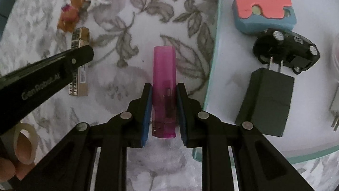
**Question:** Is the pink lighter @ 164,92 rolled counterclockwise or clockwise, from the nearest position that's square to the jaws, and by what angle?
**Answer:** clockwise by 3 deg

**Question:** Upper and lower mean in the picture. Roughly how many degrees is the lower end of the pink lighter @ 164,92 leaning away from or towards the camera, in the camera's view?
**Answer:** away by 1 deg

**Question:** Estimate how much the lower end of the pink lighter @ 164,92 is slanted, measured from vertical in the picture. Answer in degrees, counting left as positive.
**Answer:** 2

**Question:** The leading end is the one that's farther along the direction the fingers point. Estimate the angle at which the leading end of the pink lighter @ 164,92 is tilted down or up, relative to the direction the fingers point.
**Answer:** up by 59 deg

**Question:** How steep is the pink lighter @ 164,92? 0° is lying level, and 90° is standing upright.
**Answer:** 0 deg

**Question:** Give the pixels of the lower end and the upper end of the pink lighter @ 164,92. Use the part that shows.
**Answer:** 162,138 and 166,45

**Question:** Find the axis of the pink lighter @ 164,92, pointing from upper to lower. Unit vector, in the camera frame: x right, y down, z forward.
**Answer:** [-0.04, 1.00, 0.04]

